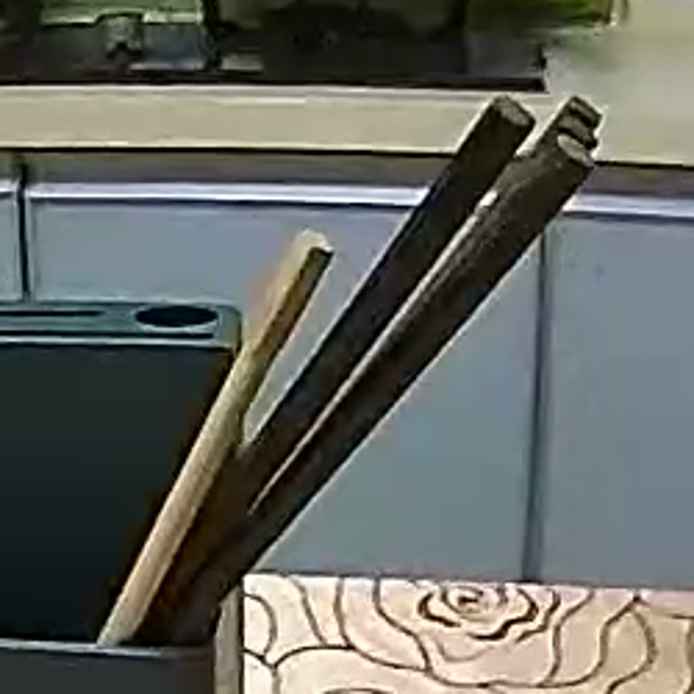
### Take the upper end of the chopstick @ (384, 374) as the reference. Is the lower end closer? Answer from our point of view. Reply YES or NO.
NO

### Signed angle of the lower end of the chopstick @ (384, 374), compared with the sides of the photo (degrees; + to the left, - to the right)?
40

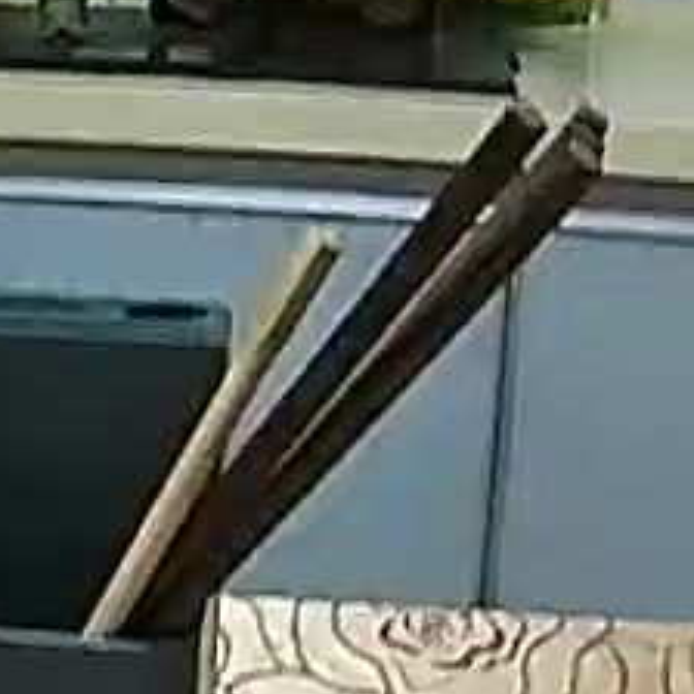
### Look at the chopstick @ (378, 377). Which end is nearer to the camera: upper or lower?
The upper end.

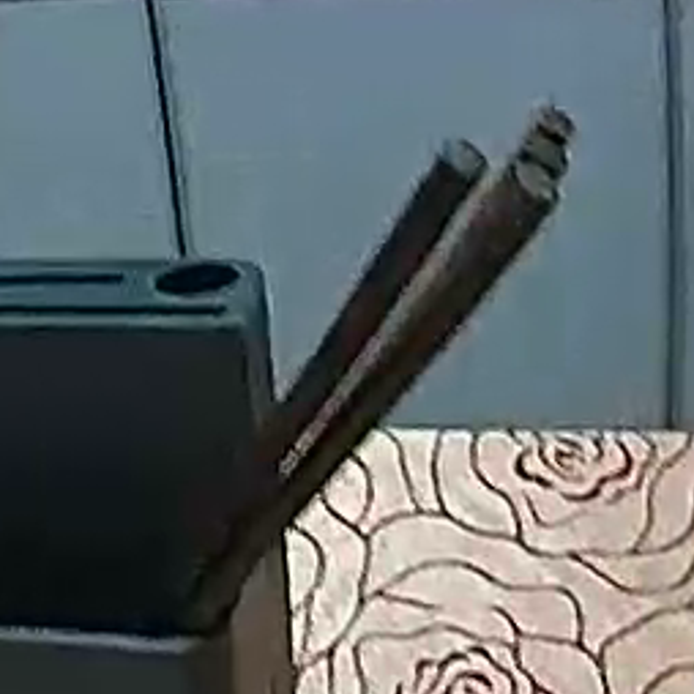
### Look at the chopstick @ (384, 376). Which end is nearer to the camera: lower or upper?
The upper end.

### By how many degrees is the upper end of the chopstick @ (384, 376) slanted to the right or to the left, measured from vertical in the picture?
39 degrees to the right.

